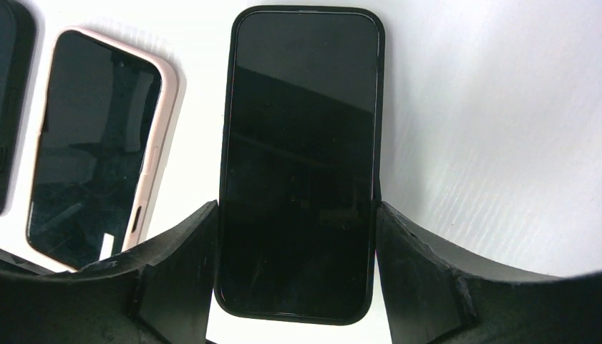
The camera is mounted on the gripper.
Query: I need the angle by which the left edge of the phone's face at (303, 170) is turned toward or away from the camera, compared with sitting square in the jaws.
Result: Away from the camera by 3°.
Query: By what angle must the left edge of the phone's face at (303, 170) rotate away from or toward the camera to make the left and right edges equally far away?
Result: Turn it toward the camera by 3°.
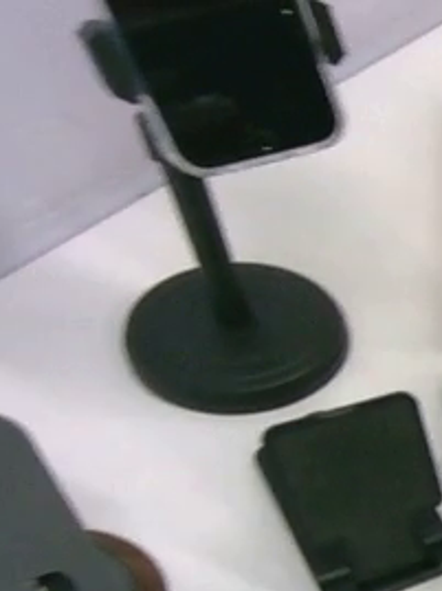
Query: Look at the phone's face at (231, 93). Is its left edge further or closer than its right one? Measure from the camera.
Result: Closer.
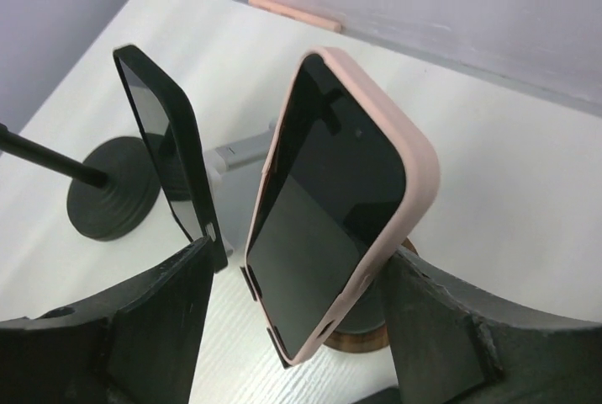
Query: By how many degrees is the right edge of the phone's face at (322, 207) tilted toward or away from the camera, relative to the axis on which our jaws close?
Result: Toward the camera by 58°.
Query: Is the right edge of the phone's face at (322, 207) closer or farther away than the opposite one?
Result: Closer.
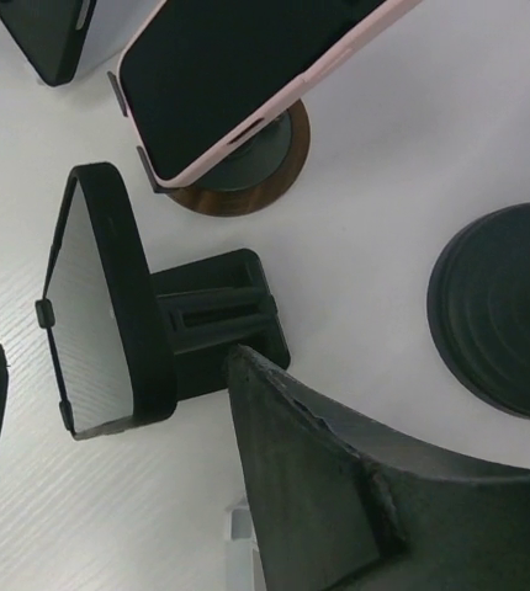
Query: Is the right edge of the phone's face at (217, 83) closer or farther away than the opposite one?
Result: Closer.
